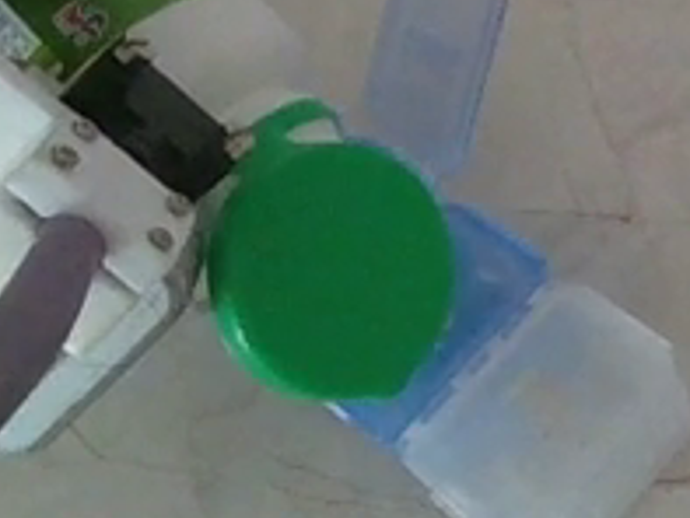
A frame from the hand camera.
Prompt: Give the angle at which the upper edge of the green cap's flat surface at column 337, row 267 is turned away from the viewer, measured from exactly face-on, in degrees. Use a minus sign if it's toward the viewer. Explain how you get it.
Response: Normal (right, down, forward): (0.21, 0.09, -0.97)
Result: -5

